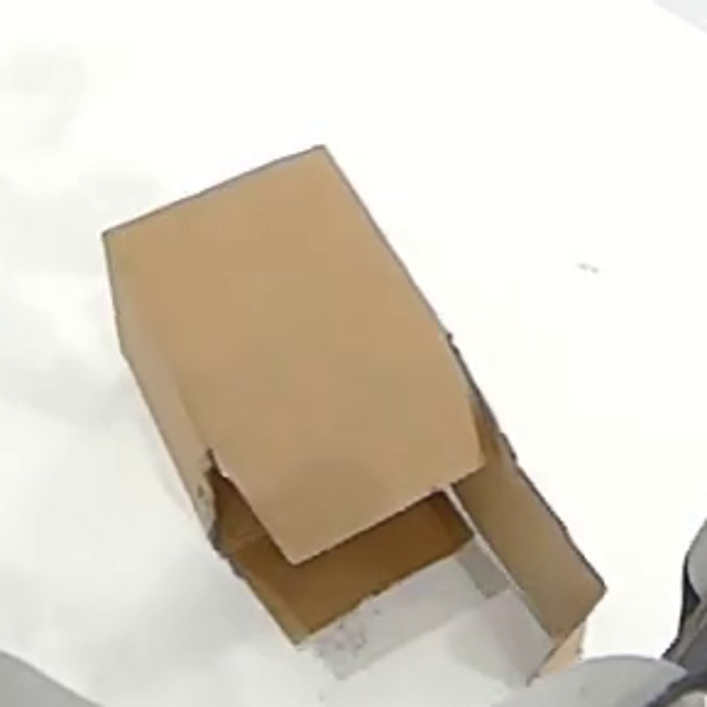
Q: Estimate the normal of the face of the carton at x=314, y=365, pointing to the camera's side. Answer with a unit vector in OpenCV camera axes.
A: (0.03, -0.44, -0.90)
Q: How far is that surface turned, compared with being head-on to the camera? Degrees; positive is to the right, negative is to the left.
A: 1
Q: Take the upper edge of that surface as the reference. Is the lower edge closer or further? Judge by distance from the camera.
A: Closer
